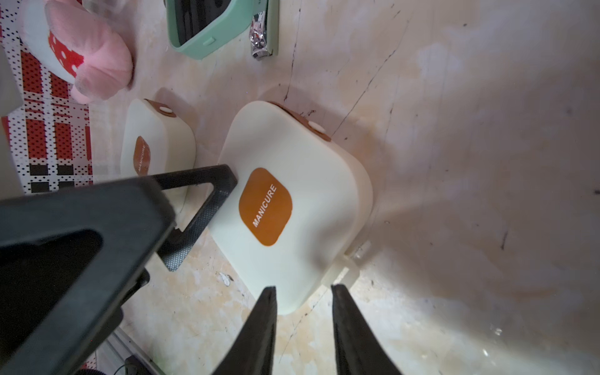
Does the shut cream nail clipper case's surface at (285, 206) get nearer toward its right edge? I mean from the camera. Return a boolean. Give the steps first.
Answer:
Normal (right, down, forward): [-0.53, 0.04, -0.85]
Result: True
